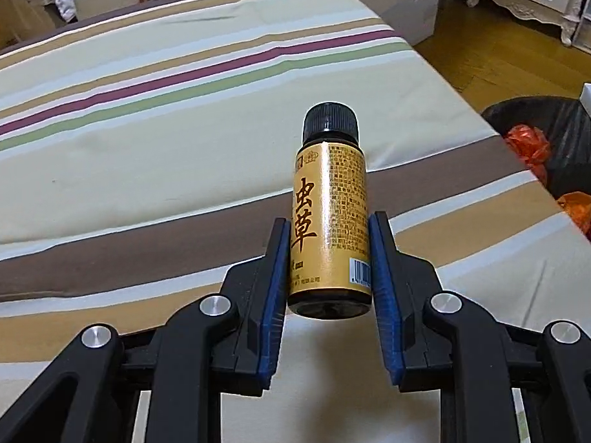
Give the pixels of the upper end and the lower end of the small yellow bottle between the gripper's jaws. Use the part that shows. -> (327, 102) and (332, 319)
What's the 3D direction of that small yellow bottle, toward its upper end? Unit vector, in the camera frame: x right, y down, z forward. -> (0.03, -0.88, 0.47)
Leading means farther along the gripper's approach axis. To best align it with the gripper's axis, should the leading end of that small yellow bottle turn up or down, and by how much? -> turn it 34 degrees down
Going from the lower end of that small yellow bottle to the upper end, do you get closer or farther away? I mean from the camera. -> farther away
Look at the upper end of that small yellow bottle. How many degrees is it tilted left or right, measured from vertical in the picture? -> 1 degree left
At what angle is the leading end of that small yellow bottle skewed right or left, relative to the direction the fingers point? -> 1 degree left
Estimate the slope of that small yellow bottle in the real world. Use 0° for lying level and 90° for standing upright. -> 5 degrees
